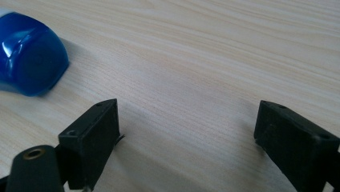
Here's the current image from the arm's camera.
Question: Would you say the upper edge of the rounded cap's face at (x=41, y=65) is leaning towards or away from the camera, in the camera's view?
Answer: Towards

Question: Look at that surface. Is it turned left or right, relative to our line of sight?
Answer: Right

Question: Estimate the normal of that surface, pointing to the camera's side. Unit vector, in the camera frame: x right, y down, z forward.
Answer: (0.96, 0.23, -0.15)

